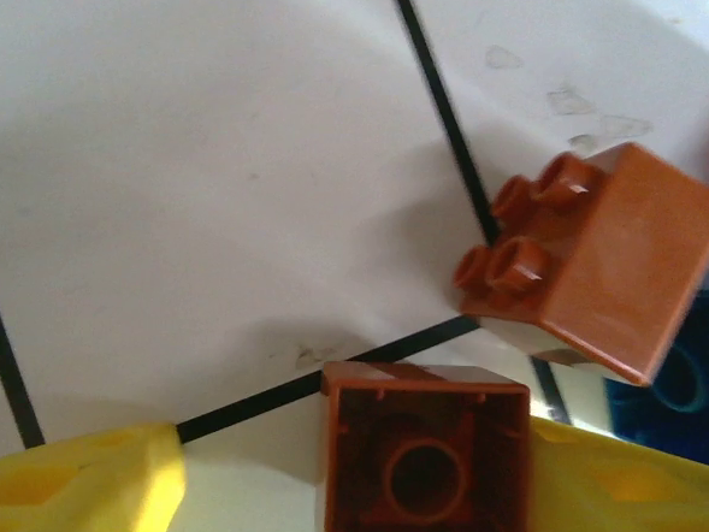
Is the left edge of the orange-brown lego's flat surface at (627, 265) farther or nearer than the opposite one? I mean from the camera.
nearer

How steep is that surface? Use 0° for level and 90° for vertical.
2°

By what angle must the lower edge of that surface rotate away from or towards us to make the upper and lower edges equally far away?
turn it away from us by 5°

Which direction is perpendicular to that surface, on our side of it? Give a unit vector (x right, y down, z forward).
[0.12, -0.06, -0.99]

